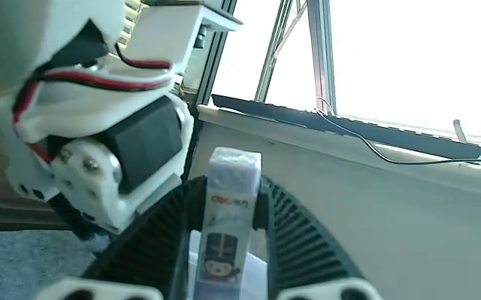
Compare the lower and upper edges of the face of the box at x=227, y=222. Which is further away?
the lower edge
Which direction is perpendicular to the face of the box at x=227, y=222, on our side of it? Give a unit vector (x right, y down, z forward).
x=-0.06, y=0.25, z=-0.97
